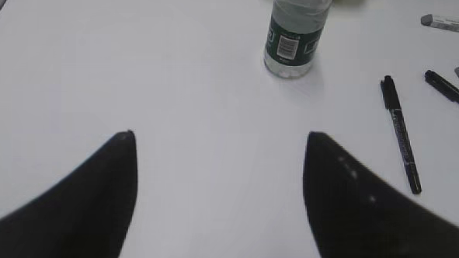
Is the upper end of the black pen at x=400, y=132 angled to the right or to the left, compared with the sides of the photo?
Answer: to the left
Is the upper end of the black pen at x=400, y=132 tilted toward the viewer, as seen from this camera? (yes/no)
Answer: no
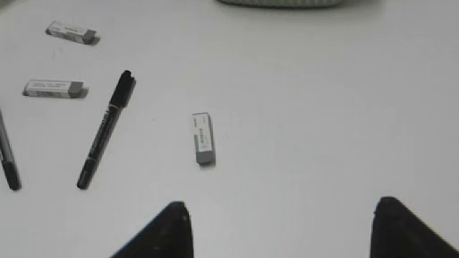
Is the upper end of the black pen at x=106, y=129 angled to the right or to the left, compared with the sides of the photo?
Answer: to the right
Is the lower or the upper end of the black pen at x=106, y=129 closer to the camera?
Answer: the lower end
